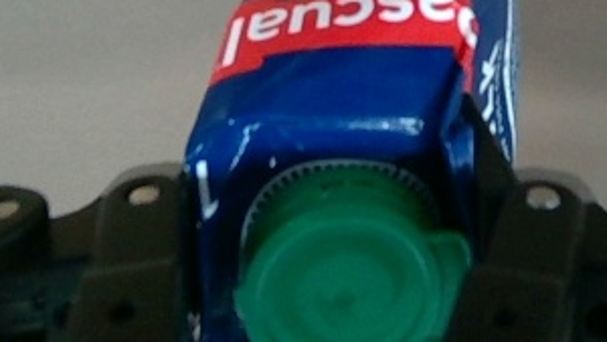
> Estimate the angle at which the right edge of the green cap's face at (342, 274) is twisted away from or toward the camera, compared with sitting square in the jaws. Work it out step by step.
Normal (right, down, forward): [-0.07, 0.53, -0.84]
Line between the fingertips: [0.99, 0.01, -0.13]
Result: away from the camera by 3°
